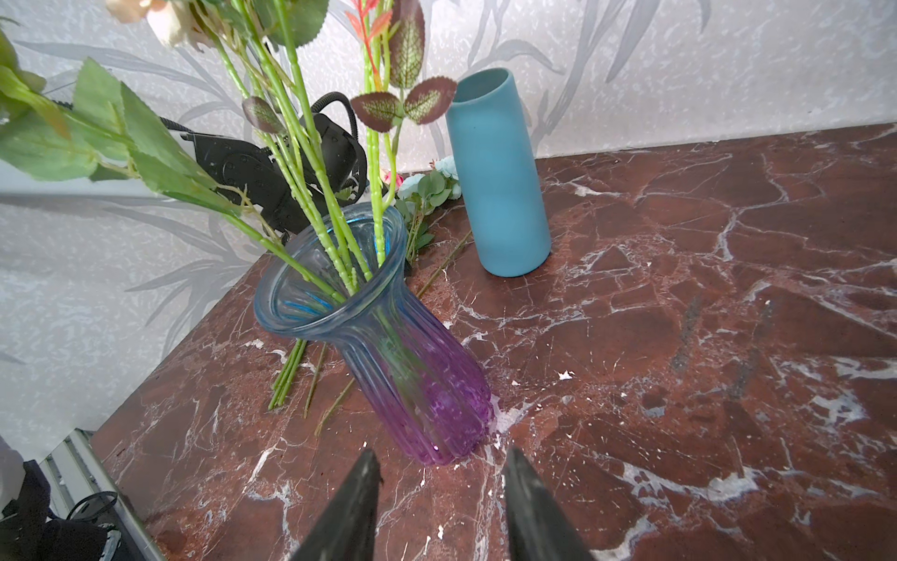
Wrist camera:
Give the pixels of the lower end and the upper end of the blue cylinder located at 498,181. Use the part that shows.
522,274 and 471,75
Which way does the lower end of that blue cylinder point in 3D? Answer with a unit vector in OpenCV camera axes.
[0.34, 0.69, 0.64]
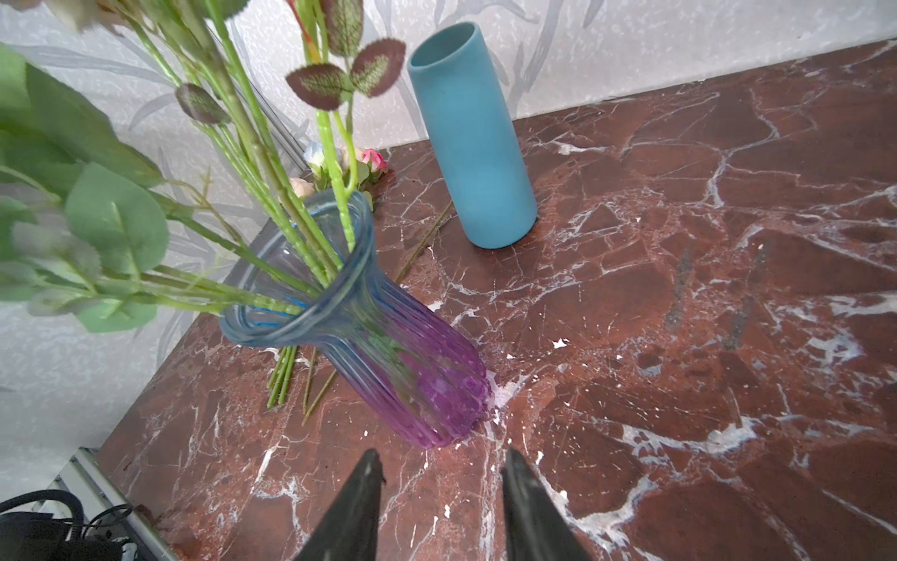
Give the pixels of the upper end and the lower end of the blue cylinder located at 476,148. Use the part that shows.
435,33 and 510,244
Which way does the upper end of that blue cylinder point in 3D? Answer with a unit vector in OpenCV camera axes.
[-0.39, -0.60, -0.70]
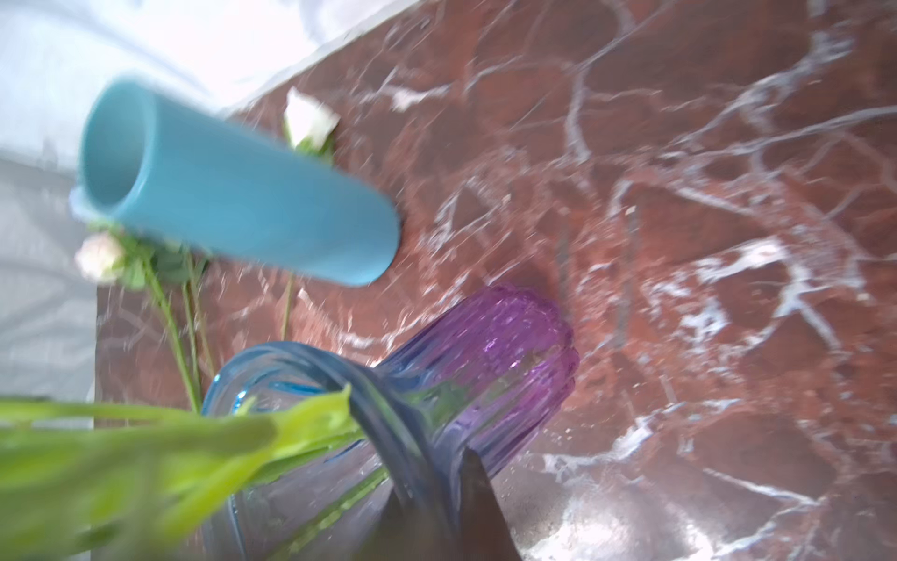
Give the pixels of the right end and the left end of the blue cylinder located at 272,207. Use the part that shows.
396,252 and 81,139
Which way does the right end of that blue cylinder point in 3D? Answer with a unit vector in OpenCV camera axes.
[0.40, 0.11, 0.91]
